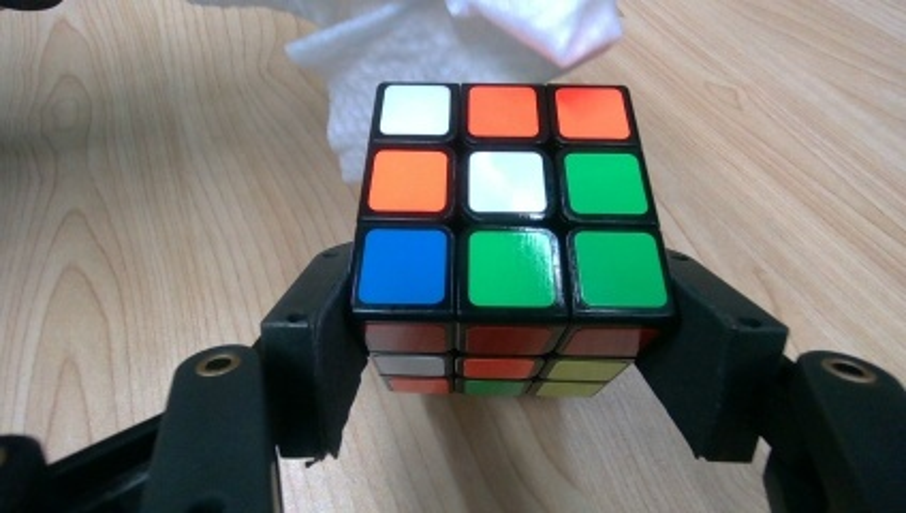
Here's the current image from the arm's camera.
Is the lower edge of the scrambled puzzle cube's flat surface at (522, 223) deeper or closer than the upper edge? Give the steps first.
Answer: Normal (right, down, forward): x=0.00, y=-0.47, z=-0.88
Result: closer
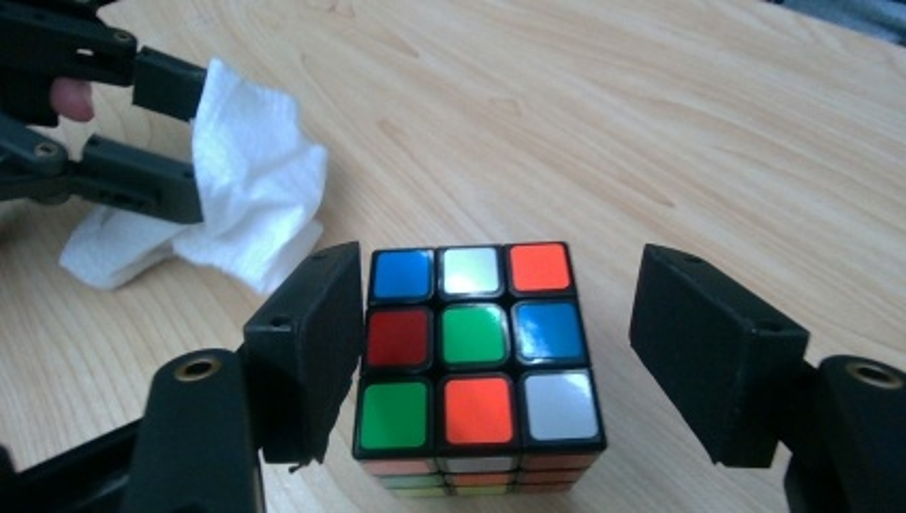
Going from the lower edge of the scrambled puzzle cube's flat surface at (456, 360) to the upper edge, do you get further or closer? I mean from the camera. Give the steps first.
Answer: Normal (right, down, forward): x=-0.09, y=-0.60, z=-0.80
Result: further
